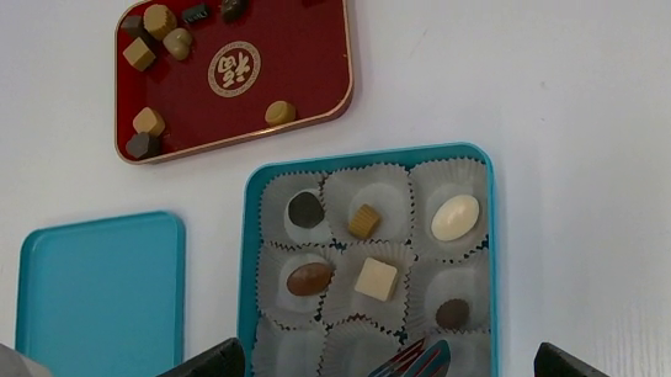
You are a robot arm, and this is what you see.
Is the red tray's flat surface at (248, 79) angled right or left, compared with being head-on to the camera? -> Left.
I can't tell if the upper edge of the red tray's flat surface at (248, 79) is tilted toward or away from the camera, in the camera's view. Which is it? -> Away from the camera.
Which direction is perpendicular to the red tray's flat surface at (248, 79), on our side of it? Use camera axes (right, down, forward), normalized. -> [-0.38, -0.33, -0.86]
